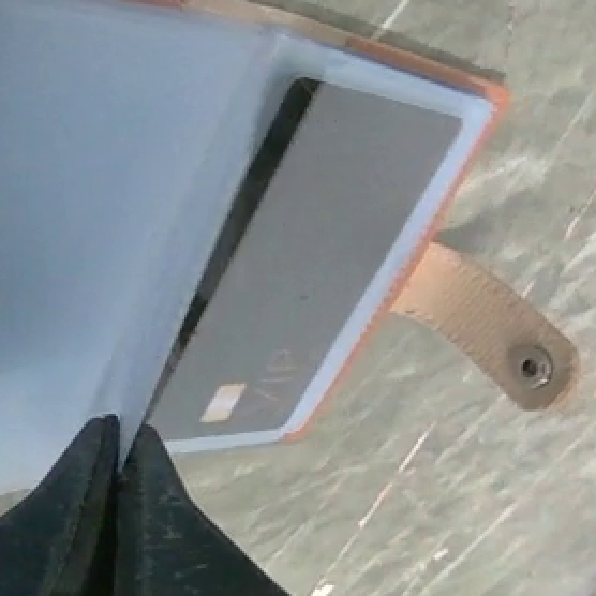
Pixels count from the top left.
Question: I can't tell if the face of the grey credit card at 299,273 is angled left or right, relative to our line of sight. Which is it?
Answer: right

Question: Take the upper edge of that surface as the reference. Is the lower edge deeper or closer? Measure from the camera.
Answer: deeper

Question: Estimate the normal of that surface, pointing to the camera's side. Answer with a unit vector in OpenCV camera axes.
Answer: x=0.64, y=0.57, z=-0.52

